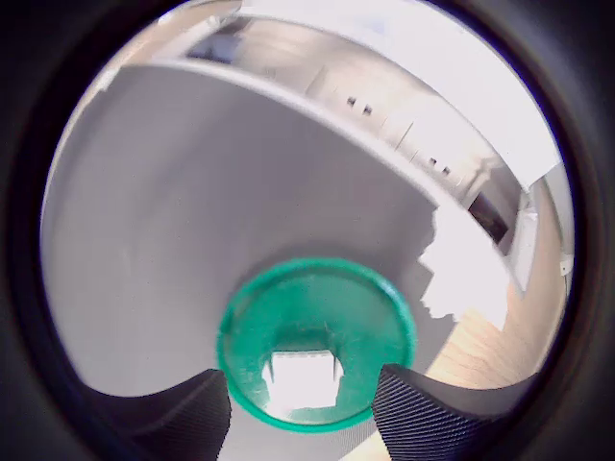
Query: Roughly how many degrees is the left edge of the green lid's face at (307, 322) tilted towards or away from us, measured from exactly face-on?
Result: 6° towards us.
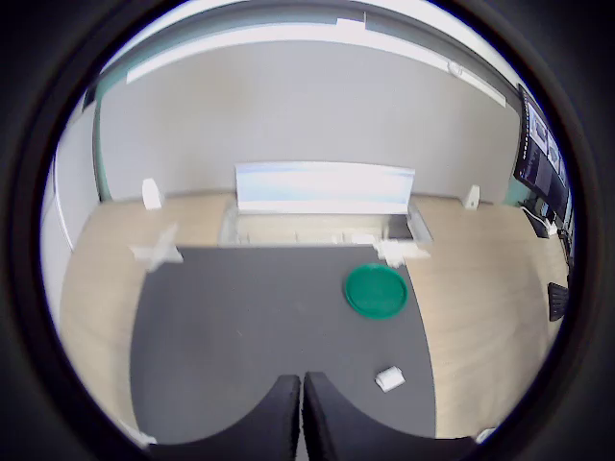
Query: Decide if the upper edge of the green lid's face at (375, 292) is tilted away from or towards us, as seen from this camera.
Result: Away from us.
